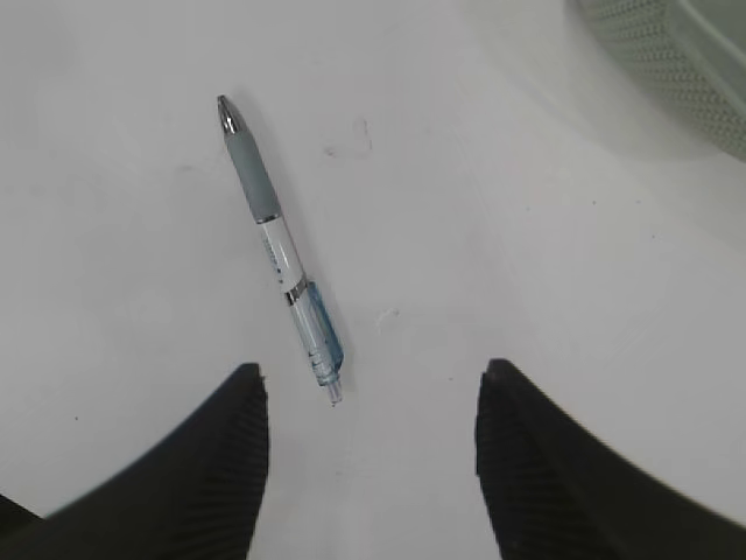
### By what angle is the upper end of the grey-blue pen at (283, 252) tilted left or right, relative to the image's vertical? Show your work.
Ends: upper (219, 96); lower (343, 400)
Result: Left by 22°.

